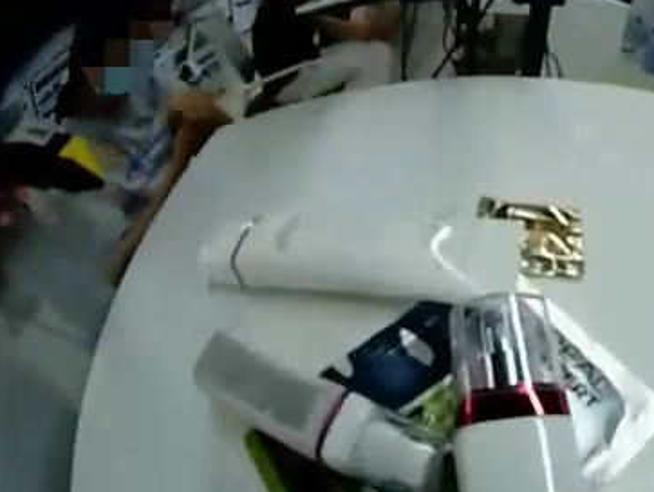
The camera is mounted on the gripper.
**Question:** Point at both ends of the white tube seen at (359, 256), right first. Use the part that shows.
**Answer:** (519, 268) and (203, 256)

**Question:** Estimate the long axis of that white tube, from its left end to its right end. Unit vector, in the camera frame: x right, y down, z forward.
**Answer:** (0.92, 0.04, -0.39)

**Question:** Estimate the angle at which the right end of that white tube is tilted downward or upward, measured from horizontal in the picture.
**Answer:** 2 degrees down.

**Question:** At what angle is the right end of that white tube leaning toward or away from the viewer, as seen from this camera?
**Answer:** 22 degrees toward.

